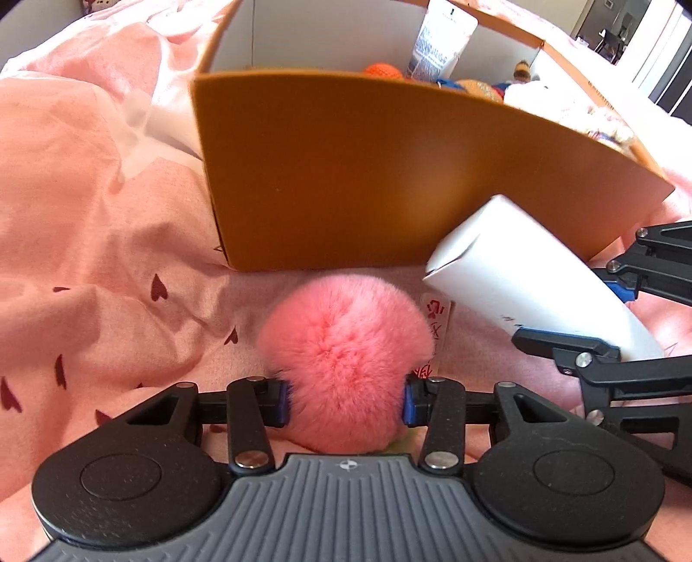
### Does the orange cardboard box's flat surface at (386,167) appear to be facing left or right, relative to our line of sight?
right

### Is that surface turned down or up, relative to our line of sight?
down

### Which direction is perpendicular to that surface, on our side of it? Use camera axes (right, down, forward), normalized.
x=0.14, y=0.88, z=-0.45

